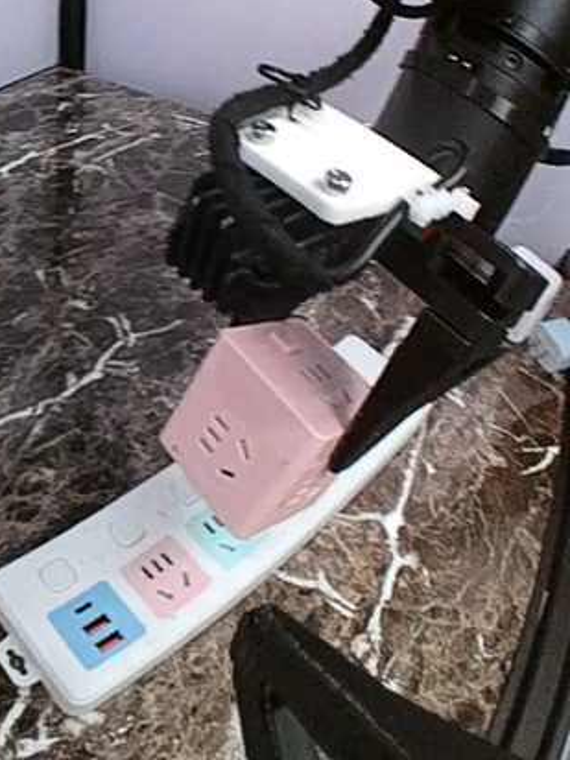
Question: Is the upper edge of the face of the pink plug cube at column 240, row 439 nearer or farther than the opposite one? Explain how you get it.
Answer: Normal (right, down, forward): (-0.55, 0.17, -0.82)
Result: Nearer

